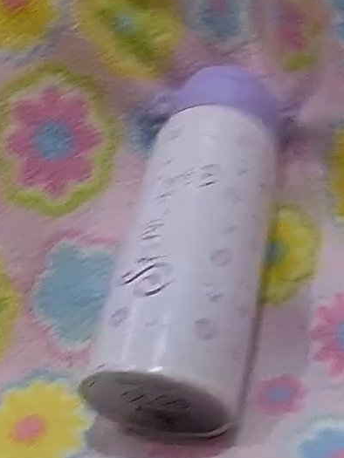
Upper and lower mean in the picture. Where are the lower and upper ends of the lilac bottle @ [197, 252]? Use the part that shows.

[161, 443] and [234, 65]

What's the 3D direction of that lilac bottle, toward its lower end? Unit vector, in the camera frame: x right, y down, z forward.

x=-0.17, y=0.78, z=-0.60

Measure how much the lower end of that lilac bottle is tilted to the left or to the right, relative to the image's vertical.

to the left by 11 degrees

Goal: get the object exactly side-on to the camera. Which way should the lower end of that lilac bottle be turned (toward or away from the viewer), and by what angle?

turn it away from the viewer by 39 degrees

